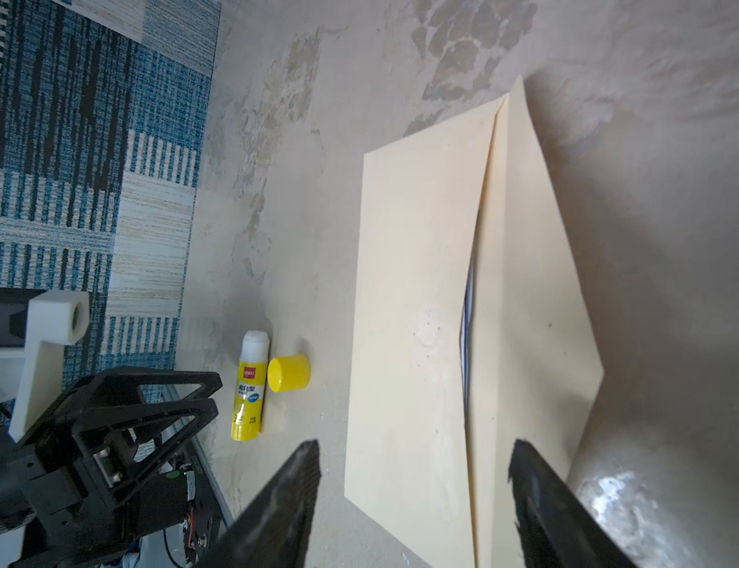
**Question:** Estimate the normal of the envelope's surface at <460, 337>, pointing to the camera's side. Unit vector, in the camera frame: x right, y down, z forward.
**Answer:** x=-0.78, y=-0.07, z=-0.62

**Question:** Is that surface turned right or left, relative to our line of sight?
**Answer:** Left.

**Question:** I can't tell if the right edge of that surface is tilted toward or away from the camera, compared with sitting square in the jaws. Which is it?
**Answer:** Toward the camera.

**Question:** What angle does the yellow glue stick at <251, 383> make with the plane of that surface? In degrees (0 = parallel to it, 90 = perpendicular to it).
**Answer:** 2 deg.

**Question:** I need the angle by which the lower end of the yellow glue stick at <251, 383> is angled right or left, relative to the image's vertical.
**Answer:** 7 deg left.

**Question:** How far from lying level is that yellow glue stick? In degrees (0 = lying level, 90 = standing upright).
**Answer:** 2 deg.

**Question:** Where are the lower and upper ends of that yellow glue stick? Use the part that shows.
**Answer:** <243, 441> and <257, 330>

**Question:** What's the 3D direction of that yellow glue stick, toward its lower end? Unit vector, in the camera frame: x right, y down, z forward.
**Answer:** x=-0.13, y=0.99, z=-0.01

